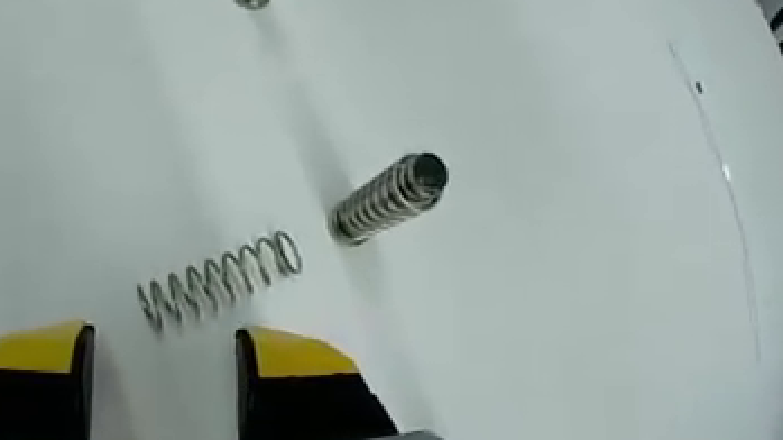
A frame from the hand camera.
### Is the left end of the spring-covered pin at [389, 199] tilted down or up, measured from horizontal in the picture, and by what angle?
down by 30°

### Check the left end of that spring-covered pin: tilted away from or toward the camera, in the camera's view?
away

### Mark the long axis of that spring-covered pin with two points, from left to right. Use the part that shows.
[331, 231] and [445, 165]

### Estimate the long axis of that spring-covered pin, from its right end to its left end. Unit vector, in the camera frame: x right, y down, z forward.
[-0.48, 0.22, 0.85]

